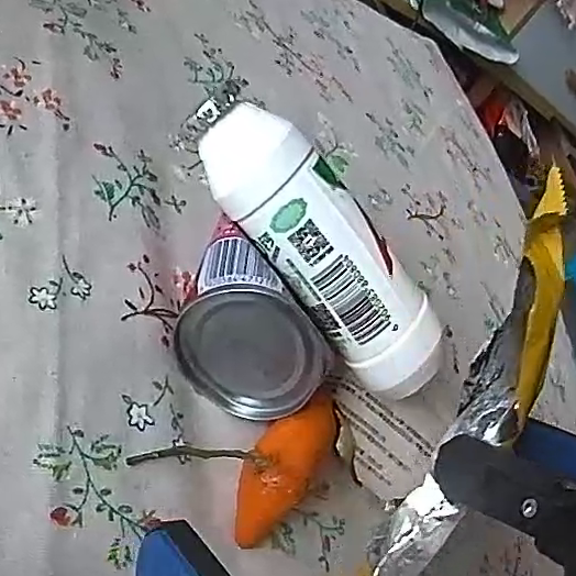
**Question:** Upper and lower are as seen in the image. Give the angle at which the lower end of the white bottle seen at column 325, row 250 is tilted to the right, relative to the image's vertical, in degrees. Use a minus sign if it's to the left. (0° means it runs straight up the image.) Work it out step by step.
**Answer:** Ends: lower column 418, row 390; upper column 218, row 120
Result: 36

